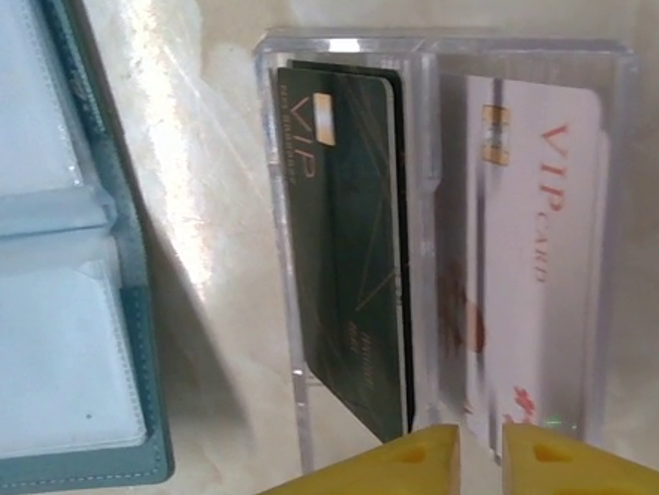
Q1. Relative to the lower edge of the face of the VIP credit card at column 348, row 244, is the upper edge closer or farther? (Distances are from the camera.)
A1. closer

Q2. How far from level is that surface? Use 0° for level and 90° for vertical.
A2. 46 degrees

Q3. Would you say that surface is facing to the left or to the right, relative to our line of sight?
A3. to the left

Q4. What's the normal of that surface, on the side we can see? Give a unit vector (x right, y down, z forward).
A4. [-0.88, 0.22, -0.43]

